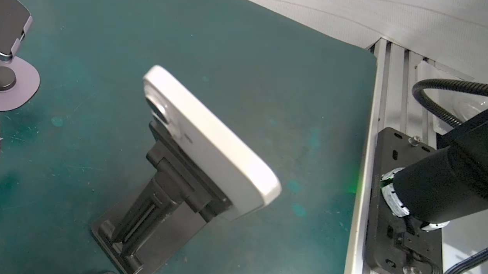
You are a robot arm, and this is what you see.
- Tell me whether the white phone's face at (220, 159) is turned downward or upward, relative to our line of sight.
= downward
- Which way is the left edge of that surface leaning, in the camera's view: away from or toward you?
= away from me
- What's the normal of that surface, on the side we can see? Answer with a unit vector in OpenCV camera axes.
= x=-0.68, y=0.65, z=-0.34
